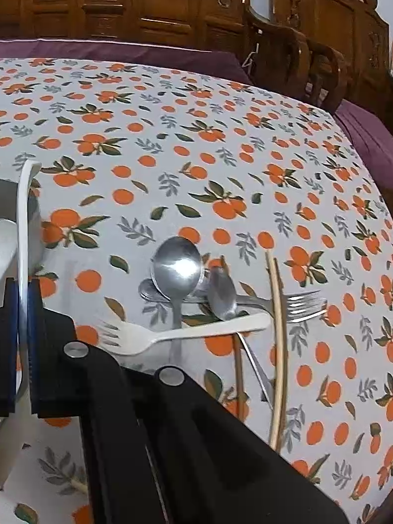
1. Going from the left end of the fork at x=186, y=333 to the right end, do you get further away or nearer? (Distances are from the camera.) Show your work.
Ends: right x=271, y=316; left x=99, y=341
Axis, left to right (right, down, forward): (0.95, -0.09, 0.30)
Result: Further away.
